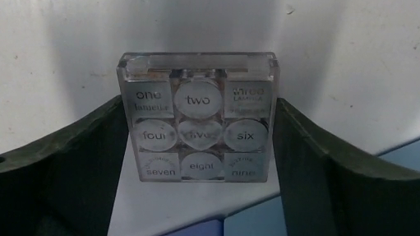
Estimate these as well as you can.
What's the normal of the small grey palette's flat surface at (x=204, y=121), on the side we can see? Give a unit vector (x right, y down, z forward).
(-0.04, 0.65, -0.76)
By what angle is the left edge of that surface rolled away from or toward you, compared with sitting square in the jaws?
1° away from me
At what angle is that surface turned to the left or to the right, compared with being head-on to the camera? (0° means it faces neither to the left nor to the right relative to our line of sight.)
4° to the left
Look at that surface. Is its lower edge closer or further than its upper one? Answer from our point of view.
further
